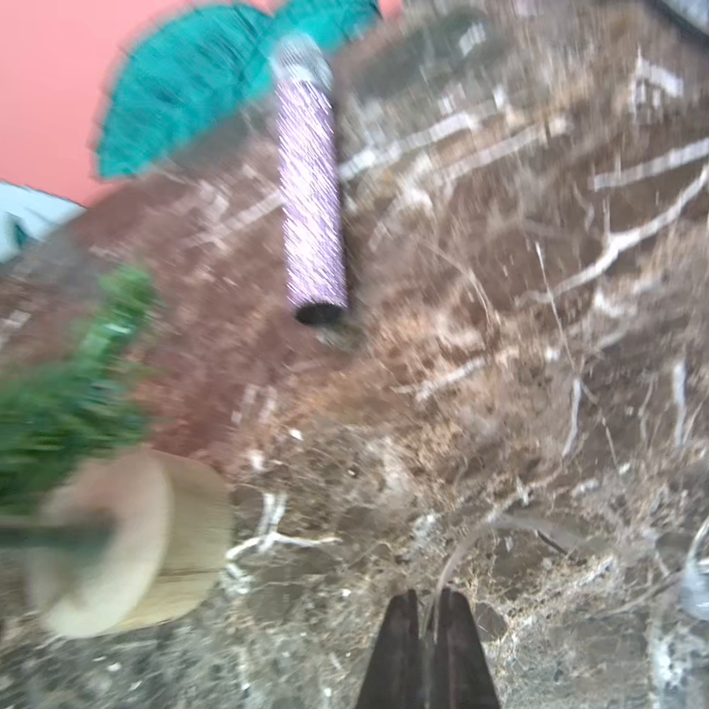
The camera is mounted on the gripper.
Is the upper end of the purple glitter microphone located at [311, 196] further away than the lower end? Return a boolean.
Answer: True
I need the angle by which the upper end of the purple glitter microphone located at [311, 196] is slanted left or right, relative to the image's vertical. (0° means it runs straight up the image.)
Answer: Left by 3°
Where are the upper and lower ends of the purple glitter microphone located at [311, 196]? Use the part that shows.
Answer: [302, 34] and [318, 325]
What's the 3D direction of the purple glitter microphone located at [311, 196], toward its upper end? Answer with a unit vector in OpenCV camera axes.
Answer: x=-0.08, y=-0.91, z=0.40
